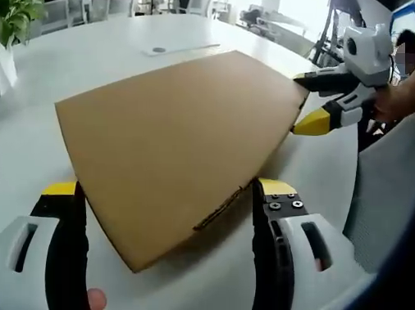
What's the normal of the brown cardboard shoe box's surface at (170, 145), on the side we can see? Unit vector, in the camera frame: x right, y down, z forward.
x=0.24, y=-0.57, z=-0.79
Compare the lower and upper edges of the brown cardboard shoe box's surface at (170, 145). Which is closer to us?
The lower edge.
